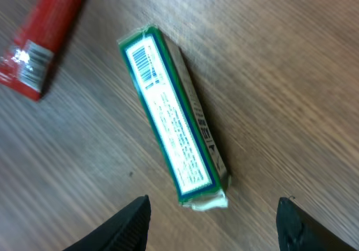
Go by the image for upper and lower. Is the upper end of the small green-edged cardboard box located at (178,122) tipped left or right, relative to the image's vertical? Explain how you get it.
Ends: upper (141,28); lower (214,212)
Result: Left
